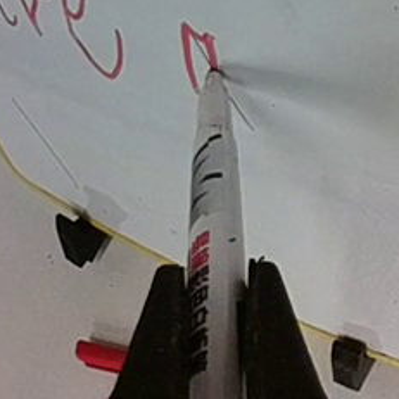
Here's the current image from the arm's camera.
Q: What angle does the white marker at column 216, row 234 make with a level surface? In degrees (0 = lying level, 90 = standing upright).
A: 35°
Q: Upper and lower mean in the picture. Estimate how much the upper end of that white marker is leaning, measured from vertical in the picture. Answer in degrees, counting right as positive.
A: 1
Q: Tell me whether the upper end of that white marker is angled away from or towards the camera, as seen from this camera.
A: away
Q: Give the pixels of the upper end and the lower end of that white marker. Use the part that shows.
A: column 218, row 71 and column 213, row 398
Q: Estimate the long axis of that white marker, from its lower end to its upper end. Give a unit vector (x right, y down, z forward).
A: [0.03, -0.62, 0.78]
